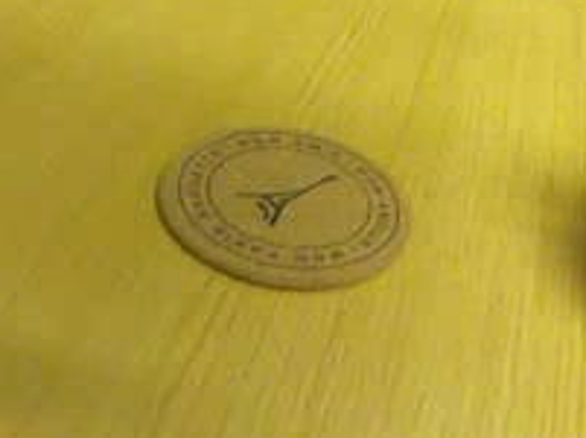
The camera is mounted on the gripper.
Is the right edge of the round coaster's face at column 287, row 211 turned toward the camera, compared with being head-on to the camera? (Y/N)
N

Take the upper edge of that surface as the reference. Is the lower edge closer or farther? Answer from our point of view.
closer

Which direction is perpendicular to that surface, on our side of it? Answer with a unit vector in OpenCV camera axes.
x=0.16, y=-0.73, z=-0.67

